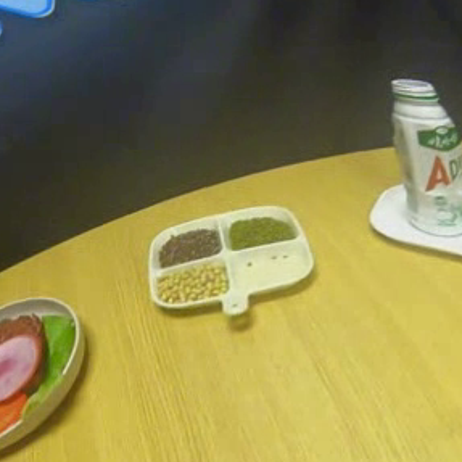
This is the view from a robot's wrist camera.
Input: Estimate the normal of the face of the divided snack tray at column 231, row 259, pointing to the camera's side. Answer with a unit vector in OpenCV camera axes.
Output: x=-0.26, y=-0.81, z=-0.52
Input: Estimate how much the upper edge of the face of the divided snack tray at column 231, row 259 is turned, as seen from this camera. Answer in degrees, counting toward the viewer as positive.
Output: -54
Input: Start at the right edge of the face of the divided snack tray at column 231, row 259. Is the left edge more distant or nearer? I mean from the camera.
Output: more distant
